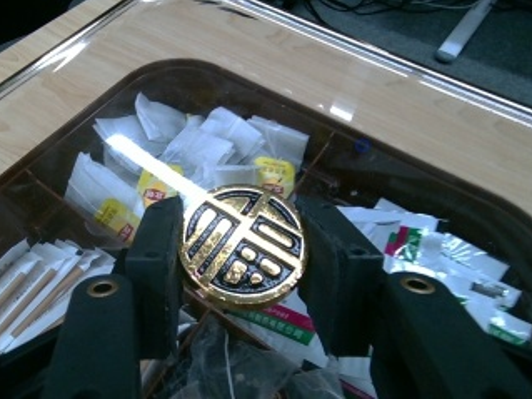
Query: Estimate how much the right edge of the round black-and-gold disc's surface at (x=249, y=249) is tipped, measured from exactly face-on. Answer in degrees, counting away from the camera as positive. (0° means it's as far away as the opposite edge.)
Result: 2
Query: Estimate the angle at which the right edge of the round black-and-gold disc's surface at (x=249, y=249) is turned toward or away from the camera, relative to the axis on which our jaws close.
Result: Toward by 4 deg
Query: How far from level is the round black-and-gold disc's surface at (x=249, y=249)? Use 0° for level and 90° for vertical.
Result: 5 deg
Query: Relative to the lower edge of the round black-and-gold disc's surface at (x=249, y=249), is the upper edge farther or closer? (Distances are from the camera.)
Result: Farther
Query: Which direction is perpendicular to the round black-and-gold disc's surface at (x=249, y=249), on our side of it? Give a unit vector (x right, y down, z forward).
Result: x=0.06, y=-0.58, z=-0.81
